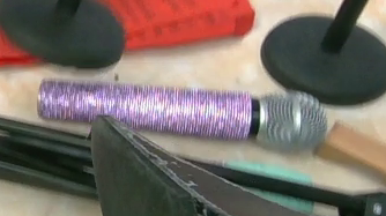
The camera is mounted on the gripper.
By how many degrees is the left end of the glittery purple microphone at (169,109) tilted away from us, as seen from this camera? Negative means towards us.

-2

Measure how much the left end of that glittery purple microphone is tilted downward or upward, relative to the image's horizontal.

upward by 7°

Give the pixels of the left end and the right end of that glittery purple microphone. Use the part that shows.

(38,94) and (326,128)

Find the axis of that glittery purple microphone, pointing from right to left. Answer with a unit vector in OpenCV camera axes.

(-0.99, -0.10, -0.07)

